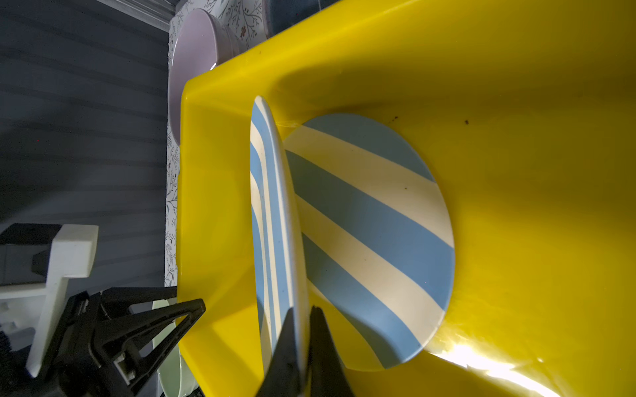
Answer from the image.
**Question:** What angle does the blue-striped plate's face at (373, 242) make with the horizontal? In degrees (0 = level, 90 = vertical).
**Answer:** 3°

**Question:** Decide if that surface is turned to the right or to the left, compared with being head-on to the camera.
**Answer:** To the left

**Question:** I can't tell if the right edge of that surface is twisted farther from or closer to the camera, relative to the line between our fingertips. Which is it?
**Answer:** Closer to the camera

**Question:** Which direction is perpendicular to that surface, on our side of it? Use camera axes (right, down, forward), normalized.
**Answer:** (-0.68, 0.05, -0.73)

